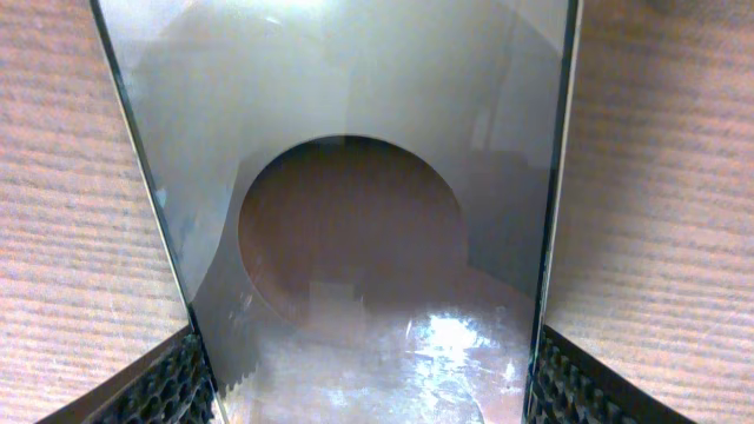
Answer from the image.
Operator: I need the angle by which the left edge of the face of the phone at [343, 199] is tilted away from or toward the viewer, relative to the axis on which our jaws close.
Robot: 2 deg away
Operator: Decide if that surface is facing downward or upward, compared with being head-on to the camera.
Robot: down
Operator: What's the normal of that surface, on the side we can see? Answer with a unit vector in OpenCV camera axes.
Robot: [-0.04, 0.31, -0.95]
